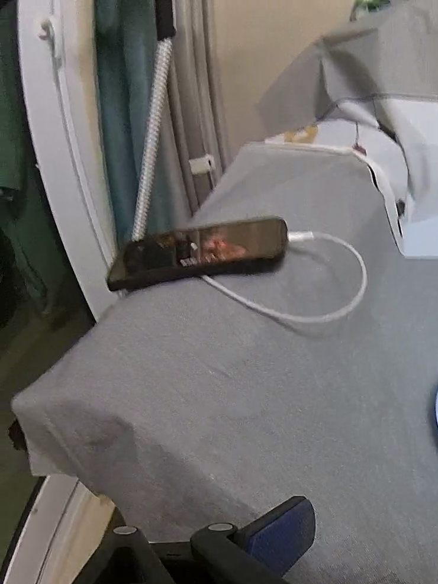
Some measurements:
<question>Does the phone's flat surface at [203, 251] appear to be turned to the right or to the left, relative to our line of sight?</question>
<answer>left</answer>
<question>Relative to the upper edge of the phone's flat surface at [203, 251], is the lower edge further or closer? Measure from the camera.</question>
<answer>closer</answer>
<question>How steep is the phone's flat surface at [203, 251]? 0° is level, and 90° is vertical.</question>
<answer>6 deg</answer>
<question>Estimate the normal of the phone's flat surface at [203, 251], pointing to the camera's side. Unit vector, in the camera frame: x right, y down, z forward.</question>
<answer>[-0.20, -0.80, -0.56]</answer>
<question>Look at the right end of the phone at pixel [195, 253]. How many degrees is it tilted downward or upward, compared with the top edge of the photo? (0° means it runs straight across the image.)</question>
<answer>up by 10 deg</answer>
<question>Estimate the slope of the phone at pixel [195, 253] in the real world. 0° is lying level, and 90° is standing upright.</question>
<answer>5 deg</answer>
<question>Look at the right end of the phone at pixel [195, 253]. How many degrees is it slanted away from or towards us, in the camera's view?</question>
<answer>towards by 12 deg</answer>
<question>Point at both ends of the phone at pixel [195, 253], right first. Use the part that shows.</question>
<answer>[288, 240] and [105, 272]</answer>
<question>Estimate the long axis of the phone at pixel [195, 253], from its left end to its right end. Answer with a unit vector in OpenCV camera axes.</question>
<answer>[0.98, -0.13, -0.16]</answer>
